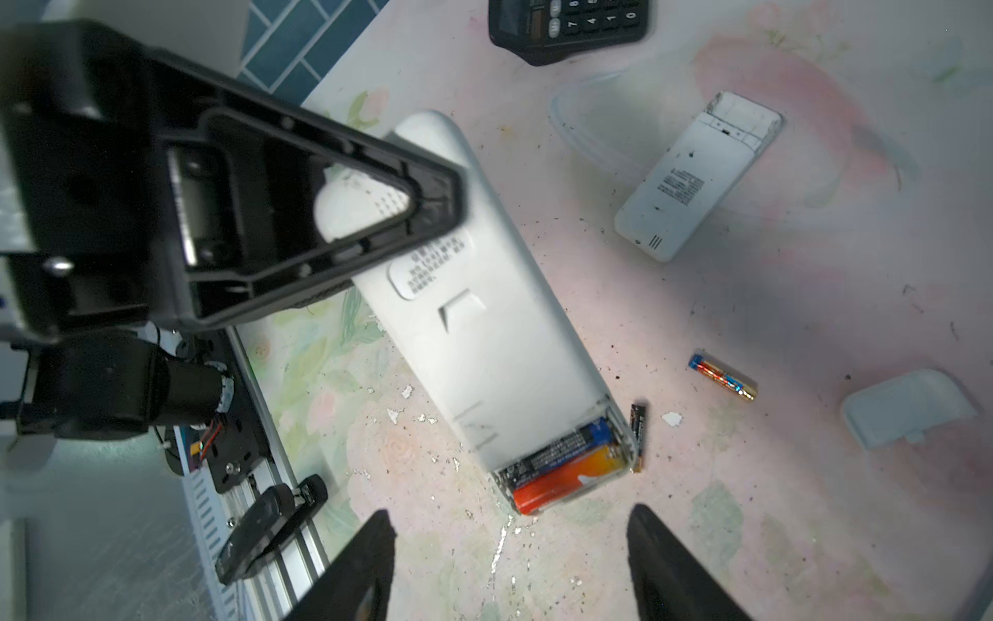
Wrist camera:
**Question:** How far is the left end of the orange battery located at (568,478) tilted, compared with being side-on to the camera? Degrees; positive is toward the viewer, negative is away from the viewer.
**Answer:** -5

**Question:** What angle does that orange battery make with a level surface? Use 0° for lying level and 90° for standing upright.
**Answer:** 7°.

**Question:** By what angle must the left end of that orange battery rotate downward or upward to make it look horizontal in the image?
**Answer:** Turn it 27° up.

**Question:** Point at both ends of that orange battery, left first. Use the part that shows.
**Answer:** (516,505) and (619,452)

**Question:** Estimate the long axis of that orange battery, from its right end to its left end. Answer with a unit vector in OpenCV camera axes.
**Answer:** (-0.88, 0.47, 0.07)

